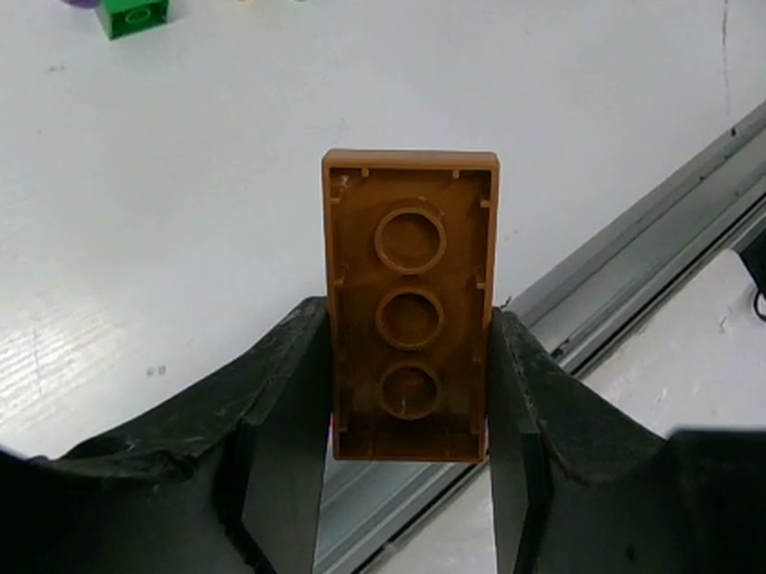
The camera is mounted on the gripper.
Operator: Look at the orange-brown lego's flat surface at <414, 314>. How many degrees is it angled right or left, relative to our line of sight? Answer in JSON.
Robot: {"direction": "none", "degrees": 0}
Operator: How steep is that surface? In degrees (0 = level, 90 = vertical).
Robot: 34°.
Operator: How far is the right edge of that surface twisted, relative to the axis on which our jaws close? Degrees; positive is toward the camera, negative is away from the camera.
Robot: -2
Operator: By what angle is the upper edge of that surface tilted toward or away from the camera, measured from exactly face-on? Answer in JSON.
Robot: {"direction": "toward", "degrees": 22}
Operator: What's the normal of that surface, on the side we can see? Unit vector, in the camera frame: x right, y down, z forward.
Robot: x=-0.05, y=0.34, z=-0.94
